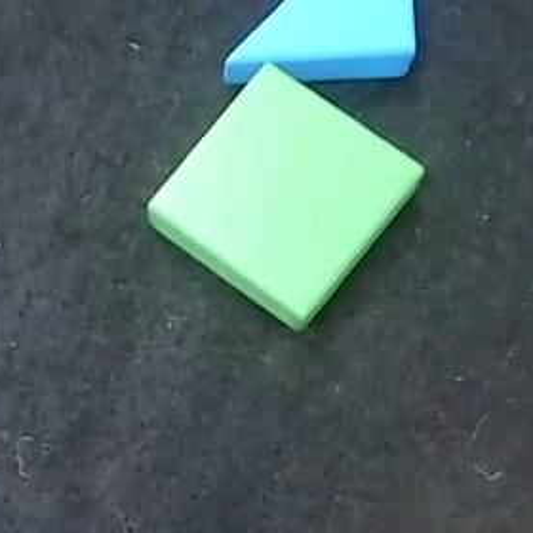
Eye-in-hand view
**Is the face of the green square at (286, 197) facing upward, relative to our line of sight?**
Yep

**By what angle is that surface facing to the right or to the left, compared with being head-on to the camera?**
5 deg to the right

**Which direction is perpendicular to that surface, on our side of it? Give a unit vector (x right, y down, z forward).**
[0.05, -0.35, -0.93]

